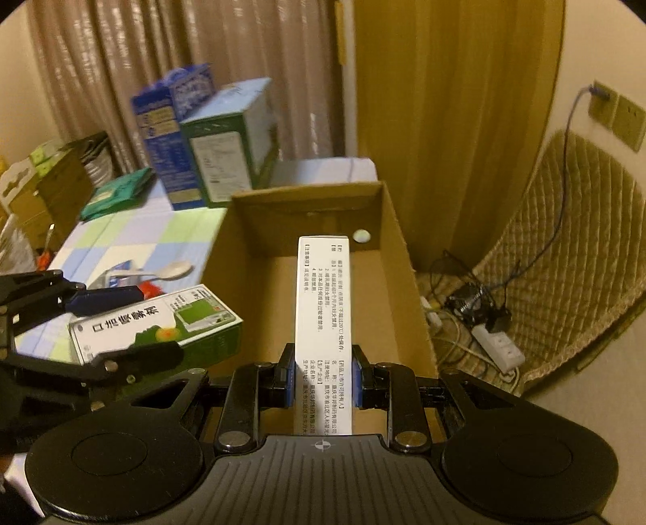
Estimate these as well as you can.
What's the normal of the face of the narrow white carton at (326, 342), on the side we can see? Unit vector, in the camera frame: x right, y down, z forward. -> [0.04, -0.41, -0.91]
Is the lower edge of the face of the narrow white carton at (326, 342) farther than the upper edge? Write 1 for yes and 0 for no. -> 0
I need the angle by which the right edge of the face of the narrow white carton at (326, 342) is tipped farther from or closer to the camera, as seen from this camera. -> 3° farther from the camera
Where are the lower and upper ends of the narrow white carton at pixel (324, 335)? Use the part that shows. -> (324, 435) and (324, 236)
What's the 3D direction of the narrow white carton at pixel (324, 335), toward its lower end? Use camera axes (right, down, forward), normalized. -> [0.00, 0.91, -0.42]
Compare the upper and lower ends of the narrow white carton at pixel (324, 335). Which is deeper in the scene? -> the upper end
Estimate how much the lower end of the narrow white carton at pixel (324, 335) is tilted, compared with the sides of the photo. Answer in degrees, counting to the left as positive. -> 0
